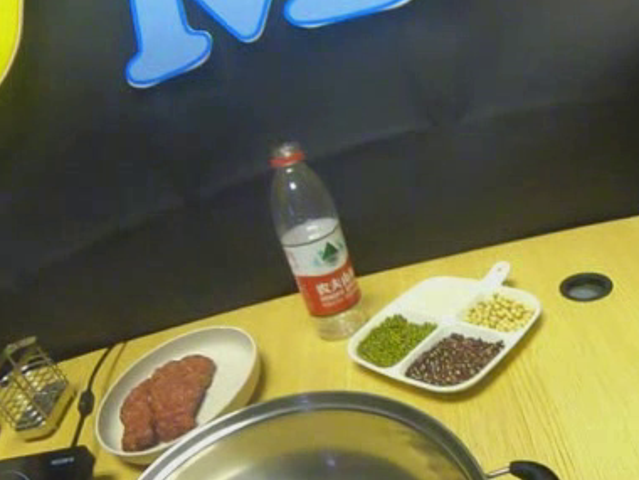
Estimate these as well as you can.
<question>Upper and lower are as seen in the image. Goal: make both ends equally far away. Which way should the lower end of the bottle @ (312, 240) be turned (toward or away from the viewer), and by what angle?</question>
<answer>turn it toward the viewer by 11°</answer>
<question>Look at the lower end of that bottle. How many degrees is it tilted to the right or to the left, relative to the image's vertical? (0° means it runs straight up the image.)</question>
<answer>right by 18°</answer>
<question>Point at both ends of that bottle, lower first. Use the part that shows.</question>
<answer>(347, 336) and (283, 143)</answer>
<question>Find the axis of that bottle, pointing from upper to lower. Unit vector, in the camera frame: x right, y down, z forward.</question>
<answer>(0.29, 0.94, 0.18)</answer>
